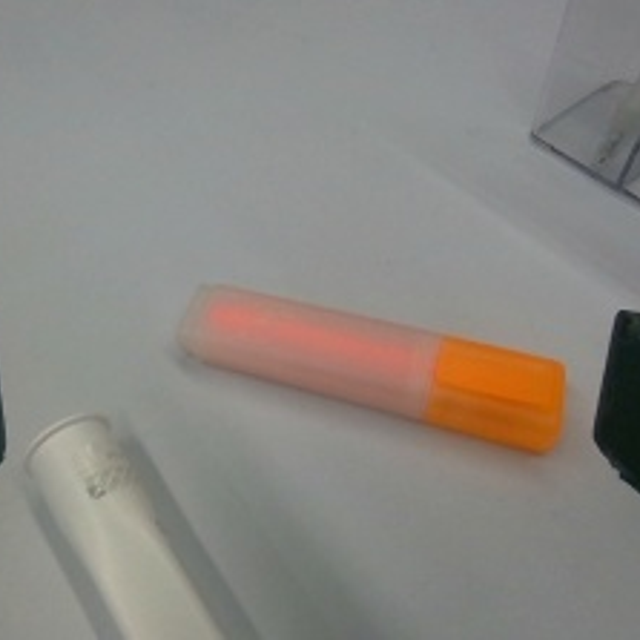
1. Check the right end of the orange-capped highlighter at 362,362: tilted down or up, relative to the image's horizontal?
down
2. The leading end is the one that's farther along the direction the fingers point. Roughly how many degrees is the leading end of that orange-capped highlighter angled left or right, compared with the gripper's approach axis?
left by 68°
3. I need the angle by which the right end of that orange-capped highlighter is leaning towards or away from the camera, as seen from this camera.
towards by 7°
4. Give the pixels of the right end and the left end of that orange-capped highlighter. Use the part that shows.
563,412 and 183,318
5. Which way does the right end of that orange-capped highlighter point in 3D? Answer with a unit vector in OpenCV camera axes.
(0.96, 0.22, -0.19)
